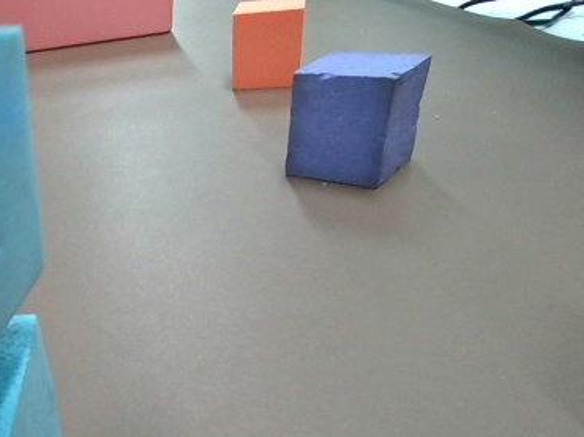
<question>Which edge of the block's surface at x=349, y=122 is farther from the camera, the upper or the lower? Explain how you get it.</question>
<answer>Normal (right, down, forward): [-0.40, 0.38, -0.83]
Result: Lower.</answer>
